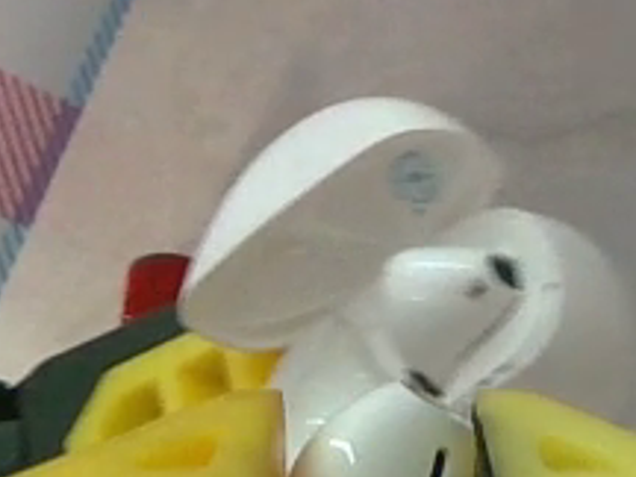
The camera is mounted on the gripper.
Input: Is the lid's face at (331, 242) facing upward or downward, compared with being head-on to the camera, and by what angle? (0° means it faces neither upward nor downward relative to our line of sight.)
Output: downward by 46°
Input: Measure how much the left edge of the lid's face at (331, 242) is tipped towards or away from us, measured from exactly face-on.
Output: towards us by 4°
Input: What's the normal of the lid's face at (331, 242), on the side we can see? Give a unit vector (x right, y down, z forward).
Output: x=0.04, y=0.72, z=-0.69
